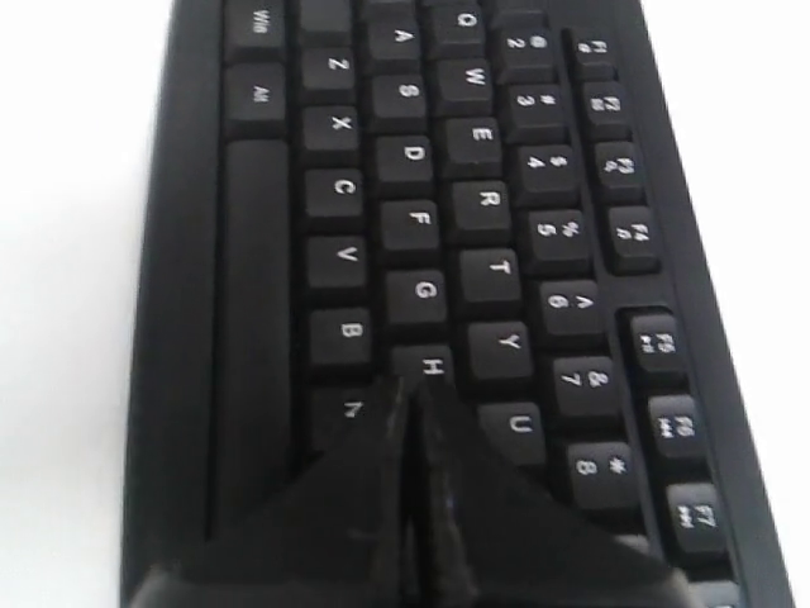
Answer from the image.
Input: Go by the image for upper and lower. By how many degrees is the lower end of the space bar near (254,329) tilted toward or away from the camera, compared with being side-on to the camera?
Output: toward by 17°
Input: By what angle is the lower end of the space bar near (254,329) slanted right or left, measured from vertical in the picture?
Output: left by 1°
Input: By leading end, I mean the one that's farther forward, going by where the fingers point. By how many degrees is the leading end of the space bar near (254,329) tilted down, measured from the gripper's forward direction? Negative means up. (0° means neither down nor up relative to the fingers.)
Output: -50
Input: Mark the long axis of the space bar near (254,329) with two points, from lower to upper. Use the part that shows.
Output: (251,530) and (255,139)
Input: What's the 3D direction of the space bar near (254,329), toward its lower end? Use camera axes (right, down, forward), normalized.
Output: (0.07, 0.95, -0.30)
